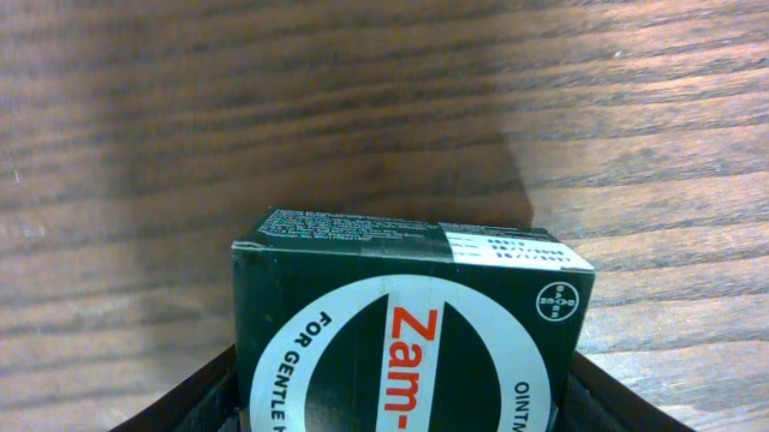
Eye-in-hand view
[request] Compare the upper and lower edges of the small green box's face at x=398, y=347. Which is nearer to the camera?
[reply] upper
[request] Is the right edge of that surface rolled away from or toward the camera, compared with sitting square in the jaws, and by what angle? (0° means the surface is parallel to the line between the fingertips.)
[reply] away by 2 deg
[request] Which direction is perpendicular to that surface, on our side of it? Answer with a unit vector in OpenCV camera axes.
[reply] [0.02, 0.25, -0.97]
